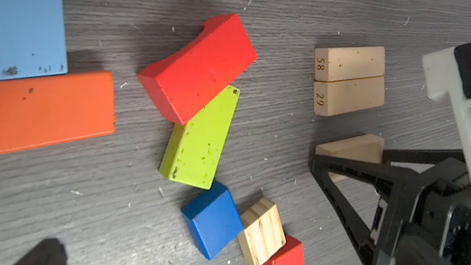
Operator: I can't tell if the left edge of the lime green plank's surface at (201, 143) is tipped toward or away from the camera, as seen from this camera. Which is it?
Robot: Toward.
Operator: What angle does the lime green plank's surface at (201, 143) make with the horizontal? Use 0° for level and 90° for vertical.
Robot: 1°.
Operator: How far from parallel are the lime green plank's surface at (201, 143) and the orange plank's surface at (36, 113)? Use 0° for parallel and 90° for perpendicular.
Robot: 1°.
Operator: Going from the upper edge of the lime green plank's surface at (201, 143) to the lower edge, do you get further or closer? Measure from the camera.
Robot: Further.
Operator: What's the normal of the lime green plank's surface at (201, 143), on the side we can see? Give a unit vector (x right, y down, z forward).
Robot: x=0.58, y=0.19, z=-0.79
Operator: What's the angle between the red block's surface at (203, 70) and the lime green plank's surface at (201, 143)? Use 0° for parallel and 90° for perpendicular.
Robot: 1°.
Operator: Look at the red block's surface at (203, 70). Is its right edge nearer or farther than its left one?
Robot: Farther.
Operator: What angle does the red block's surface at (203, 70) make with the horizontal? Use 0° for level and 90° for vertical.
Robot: 0°.
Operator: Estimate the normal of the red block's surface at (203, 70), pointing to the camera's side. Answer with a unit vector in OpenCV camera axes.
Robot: x=0.57, y=0.18, z=-0.80
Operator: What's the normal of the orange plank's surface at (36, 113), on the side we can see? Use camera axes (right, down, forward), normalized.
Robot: x=0.56, y=0.17, z=-0.81
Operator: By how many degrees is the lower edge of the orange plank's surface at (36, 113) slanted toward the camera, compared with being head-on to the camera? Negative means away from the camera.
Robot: -8
